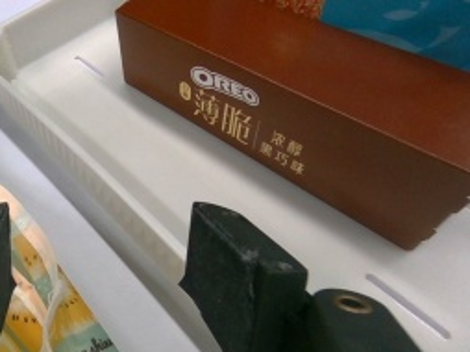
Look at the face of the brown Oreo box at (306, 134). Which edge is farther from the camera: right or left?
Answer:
left
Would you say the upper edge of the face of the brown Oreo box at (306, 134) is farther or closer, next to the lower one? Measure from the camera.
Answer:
closer
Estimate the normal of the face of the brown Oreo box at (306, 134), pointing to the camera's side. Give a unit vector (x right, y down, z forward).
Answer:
x=-0.61, y=0.58, z=-0.54
